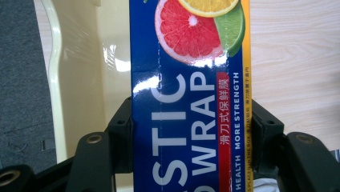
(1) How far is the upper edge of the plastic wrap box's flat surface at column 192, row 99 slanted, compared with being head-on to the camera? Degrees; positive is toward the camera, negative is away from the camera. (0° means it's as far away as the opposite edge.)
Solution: 0
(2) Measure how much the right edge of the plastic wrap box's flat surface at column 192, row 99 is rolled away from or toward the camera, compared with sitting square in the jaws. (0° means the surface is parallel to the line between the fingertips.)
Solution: 1° away
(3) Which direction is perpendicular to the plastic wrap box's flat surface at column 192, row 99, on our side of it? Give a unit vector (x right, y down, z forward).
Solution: [0.01, -0.02, -1.00]
